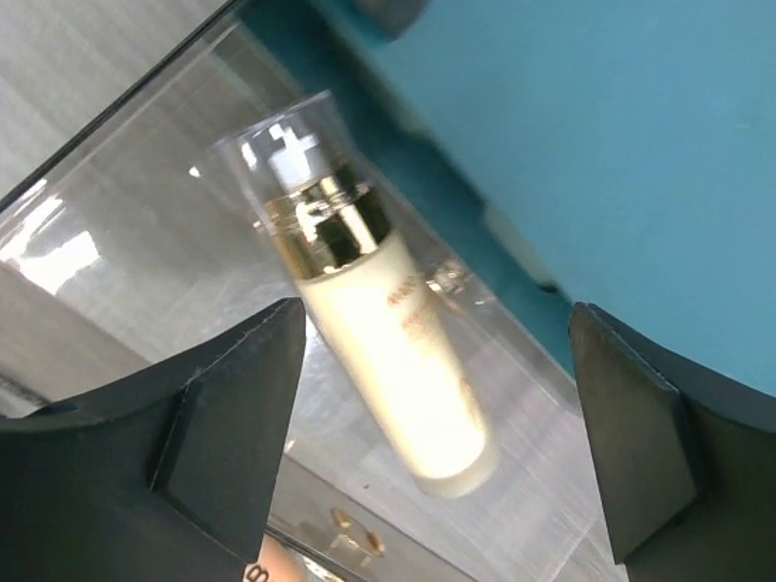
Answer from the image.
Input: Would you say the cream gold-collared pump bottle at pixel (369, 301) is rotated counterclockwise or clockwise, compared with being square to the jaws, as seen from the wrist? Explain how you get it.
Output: Ends: upper (272, 116); lower (470, 489)
Axis, lower to upper (right, down, forward): x=-0.43, y=-0.83, z=-0.35
Fingers: x=0.07, y=-0.82, z=0.57
Result: CCW
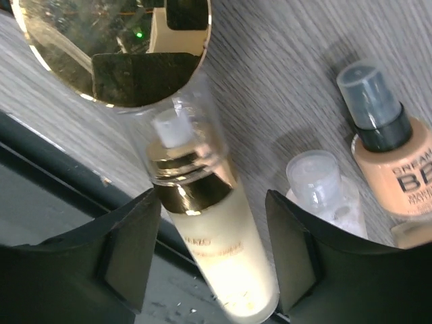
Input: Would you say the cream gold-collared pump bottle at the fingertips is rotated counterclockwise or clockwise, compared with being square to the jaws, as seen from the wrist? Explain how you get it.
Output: Ends: upper (159, 88); lower (260, 322)
Axis, lower to upper (right, down, forward): x=-0.31, y=-0.84, z=-0.45
Fingers: x=0.01, y=-0.77, z=0.64
Result: CCW
